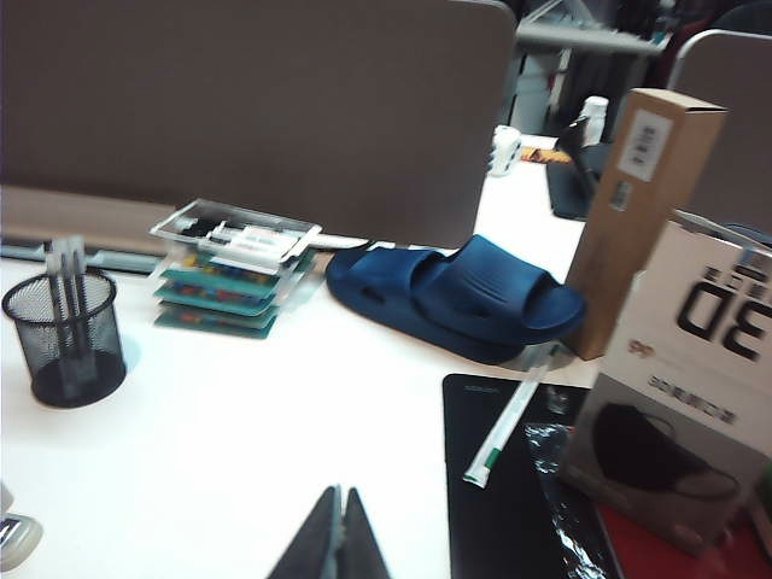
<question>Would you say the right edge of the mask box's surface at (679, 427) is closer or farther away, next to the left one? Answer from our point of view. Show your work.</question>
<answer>Normal (right, down, forward): x=-0.63, y=0.35, z=-0.69
Result: closer</answer>
